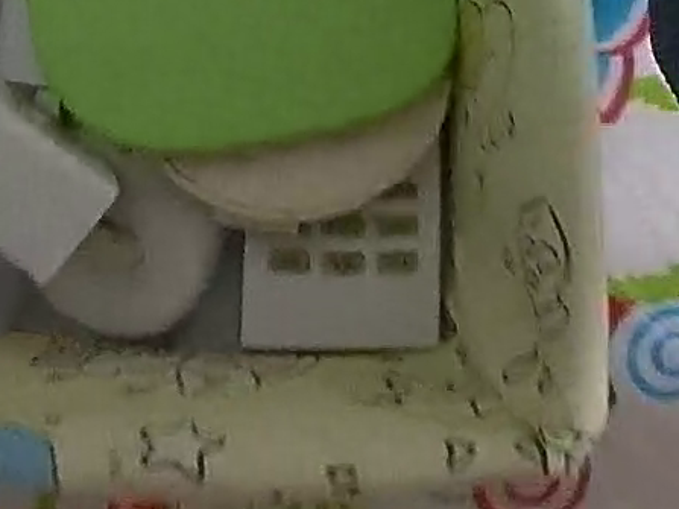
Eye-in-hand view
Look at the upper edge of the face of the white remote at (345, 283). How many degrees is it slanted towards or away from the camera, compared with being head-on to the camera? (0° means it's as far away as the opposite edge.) Towards the camera by 3°.
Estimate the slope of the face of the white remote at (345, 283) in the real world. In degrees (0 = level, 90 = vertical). 3°.
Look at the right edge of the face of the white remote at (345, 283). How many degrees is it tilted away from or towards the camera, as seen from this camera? Away from the camera by 4°.
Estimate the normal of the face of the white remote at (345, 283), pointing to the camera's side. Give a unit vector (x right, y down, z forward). (0.06, 0.03, -1.00)
